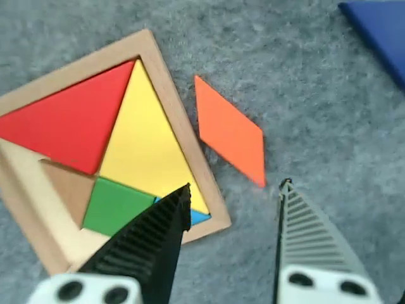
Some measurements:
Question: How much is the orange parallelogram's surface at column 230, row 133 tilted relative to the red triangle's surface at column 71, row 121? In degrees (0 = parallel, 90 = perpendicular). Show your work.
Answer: Normal (right, down, forward): x=0.02, y=0.21, z=-0.98
Other normal: x=-0.01, y=0.22, z=-0.98
Result: 2 deg.

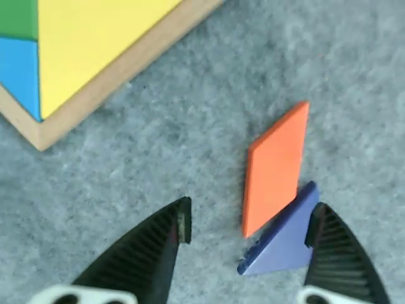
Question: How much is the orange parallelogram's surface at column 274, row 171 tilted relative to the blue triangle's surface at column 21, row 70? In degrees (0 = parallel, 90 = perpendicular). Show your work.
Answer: Normal (right, down, forward): x=0.09, y=0.26, z=-0.96
Other normal: x=0.02, y=0.32, z=-0.95
Result: 6 deg.

